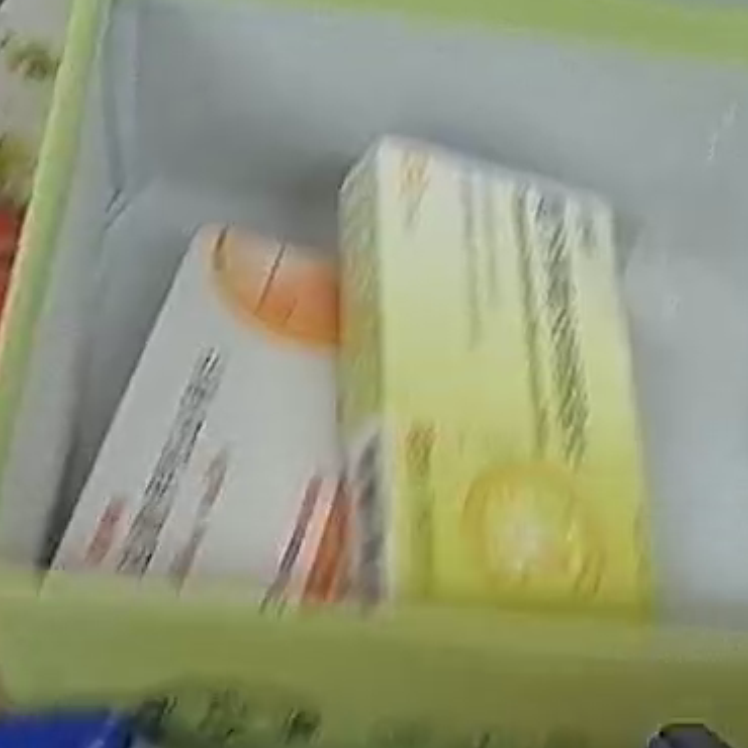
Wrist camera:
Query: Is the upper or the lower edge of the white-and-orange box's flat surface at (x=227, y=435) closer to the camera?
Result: Lower
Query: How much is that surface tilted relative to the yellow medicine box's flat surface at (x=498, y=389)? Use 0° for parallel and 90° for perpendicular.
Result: 17 deg
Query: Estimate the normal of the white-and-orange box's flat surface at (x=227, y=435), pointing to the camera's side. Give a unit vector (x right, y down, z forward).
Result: [0.13, -0.56, -0.82]
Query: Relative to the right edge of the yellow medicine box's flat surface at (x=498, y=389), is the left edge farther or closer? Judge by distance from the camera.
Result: Closer
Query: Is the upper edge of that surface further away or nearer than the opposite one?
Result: Further away
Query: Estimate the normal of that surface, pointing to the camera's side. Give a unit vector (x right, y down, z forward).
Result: [0.41, -0.45, -0.79]
